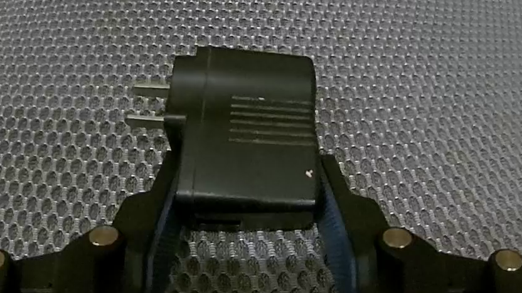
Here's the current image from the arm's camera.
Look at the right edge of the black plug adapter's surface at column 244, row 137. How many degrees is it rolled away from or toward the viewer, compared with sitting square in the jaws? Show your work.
Normal (right, down, forward): (0.07, -0.35, -0.94)
Line between the fingertips: (1.00, 0.00, 0.02)
Result: 3° away.
